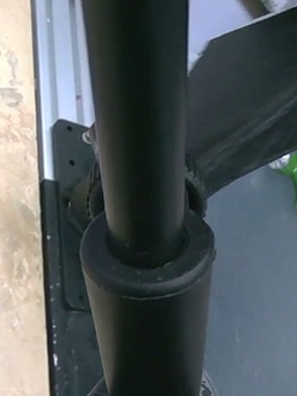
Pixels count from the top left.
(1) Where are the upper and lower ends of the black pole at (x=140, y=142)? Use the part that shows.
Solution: (x=132, y=0) and (x=147, y=267)
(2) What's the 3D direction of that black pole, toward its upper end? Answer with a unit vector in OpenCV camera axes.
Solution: (-0.03, -0.79, -0.61)
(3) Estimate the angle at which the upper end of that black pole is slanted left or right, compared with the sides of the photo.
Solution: Left by 3°
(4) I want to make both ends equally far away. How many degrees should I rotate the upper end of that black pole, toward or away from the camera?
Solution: Turn it away from the camera by 34°
